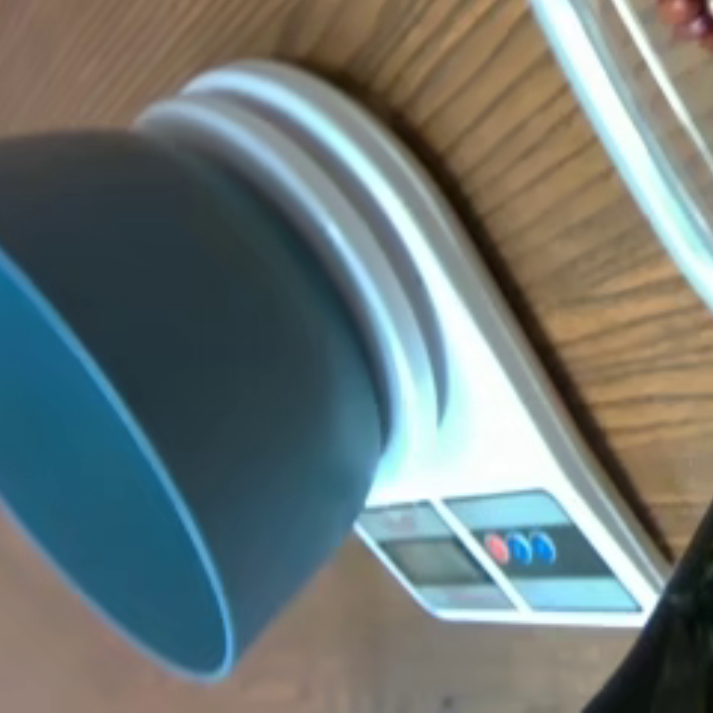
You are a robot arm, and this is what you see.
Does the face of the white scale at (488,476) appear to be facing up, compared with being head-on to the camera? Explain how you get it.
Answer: Normal (right, down, forward): (-0.72, 0.56, -0.40)
Result: No.
